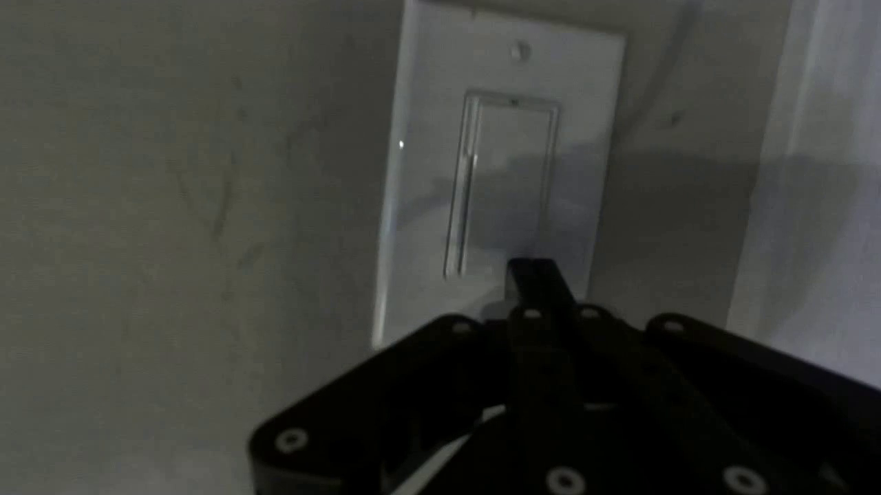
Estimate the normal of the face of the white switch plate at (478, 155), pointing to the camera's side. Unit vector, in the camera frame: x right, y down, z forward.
[0.18, 0.15, -0.97]
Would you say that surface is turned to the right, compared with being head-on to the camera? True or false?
True
